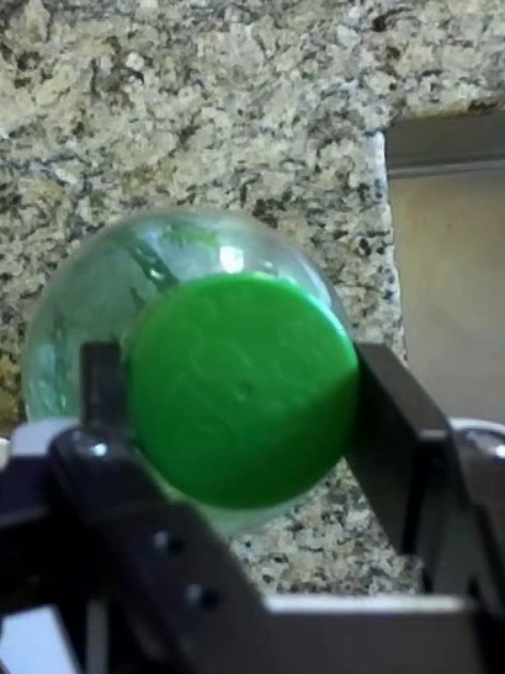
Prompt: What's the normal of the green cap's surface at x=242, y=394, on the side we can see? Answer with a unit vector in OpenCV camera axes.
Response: (0.17, 0.01, -0.99)

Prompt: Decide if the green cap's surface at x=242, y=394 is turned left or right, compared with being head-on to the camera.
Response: right

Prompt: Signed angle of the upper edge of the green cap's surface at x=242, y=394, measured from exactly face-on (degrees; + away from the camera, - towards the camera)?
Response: -4

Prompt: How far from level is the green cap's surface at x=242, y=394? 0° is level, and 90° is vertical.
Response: 3°

